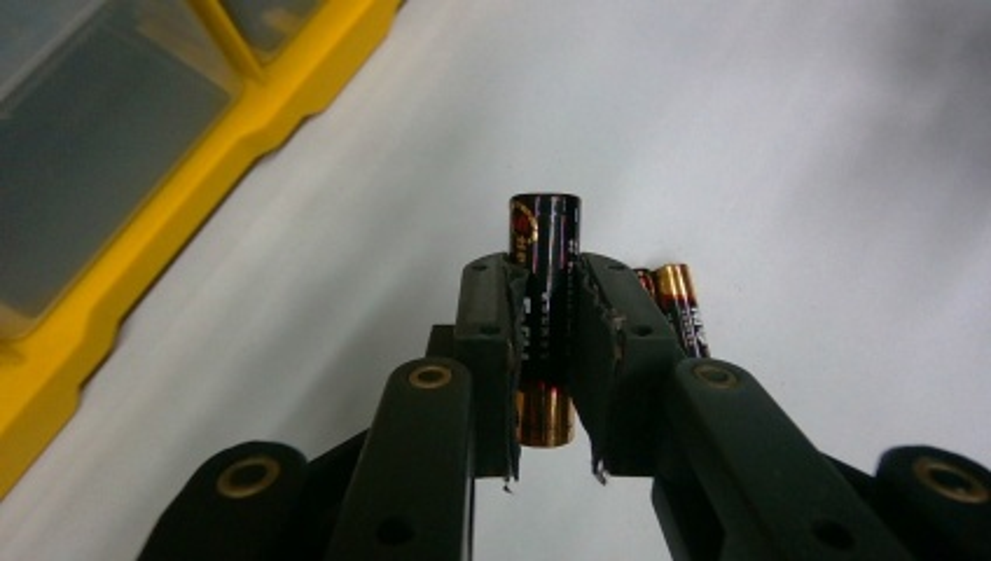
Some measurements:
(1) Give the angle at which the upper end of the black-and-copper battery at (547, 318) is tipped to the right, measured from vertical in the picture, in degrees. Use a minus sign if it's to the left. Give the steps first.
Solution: Ends: upper (551, 194); lower (543, 446)
Result: 2
